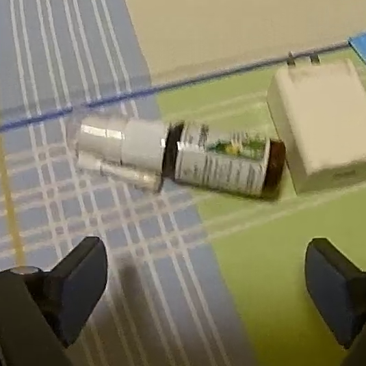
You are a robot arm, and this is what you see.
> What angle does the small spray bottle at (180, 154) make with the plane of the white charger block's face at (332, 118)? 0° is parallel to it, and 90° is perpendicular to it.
4 degrees
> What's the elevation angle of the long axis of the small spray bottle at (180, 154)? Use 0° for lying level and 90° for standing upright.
6 degrees
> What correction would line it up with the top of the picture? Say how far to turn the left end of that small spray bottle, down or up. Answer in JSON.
{"turn": "down", "degrees": 12}
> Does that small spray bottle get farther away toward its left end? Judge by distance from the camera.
yes
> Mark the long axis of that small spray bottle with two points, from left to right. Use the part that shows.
(78, 131) and (282, 175)
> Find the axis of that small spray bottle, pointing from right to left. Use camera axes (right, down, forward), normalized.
(-0.97, -0.21, 0.14)
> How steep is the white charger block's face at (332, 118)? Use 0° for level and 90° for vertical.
2 degrees
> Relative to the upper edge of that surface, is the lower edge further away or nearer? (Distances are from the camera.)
nearer
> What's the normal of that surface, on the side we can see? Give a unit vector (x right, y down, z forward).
(0.03, -0.40, -0.92)
